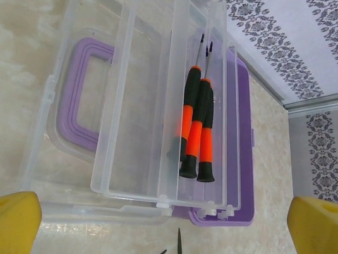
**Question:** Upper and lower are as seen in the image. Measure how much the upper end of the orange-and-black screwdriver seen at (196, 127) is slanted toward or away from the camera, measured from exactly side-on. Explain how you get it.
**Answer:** Ends: upper (206, 78); lower (187, 178)
Axis, lower to upper (right, down, forward): x=0.22, y=-0.90, z=0.38
Result: away by 25 degrees

